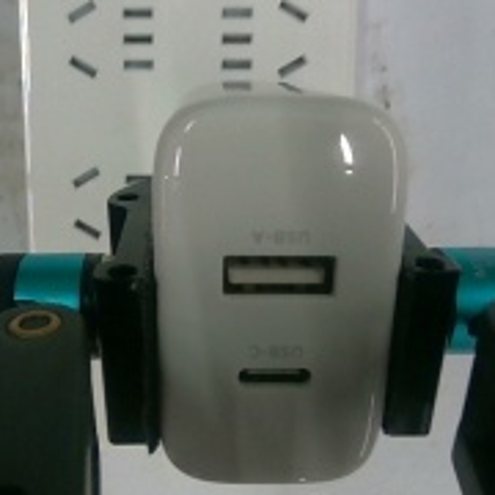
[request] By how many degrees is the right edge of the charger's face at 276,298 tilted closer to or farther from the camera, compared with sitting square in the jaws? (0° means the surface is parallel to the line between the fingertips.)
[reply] closer by 2 degrees
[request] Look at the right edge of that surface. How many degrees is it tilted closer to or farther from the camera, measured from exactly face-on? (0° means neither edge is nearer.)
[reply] farther by 5 degrees
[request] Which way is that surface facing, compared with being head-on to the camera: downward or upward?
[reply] down
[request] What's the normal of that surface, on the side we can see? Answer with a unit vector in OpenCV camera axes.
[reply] x=0.04, y=0.26, z=-0.96
